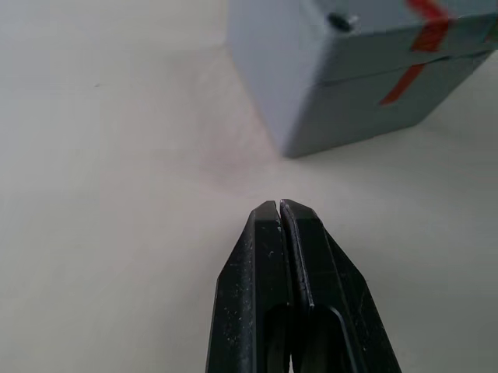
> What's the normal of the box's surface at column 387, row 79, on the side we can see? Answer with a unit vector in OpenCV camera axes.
[0.30, 0.88, -0.36]
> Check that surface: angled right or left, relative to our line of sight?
Right
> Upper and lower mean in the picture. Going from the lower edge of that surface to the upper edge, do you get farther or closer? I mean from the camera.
Closer
